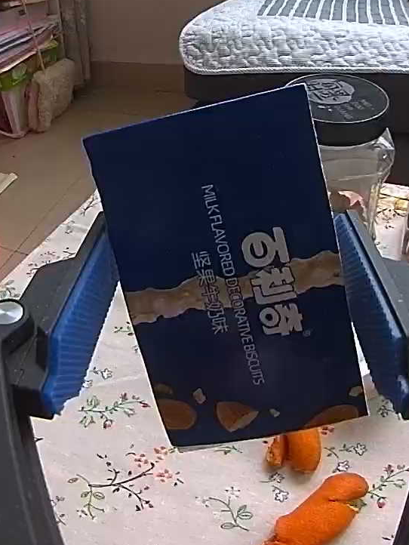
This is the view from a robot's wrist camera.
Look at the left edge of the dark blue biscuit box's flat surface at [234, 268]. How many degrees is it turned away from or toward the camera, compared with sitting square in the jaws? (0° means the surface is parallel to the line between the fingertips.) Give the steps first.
Normal (right, down, forward): (-0.14, 0.28, -0.95)
Line between the fingertips: (1.00, 0.01, -0.04)
Result: 6° away from the camera
